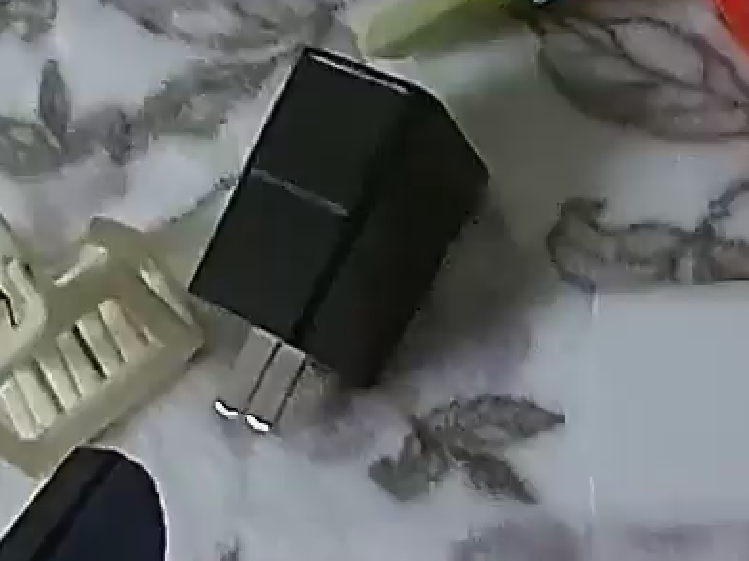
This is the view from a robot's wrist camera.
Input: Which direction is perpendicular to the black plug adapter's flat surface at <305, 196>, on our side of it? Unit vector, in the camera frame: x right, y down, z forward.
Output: [-0.35, -0.24, -0.91]
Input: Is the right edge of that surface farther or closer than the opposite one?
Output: closer
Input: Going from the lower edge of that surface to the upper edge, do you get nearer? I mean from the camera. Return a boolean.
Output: false
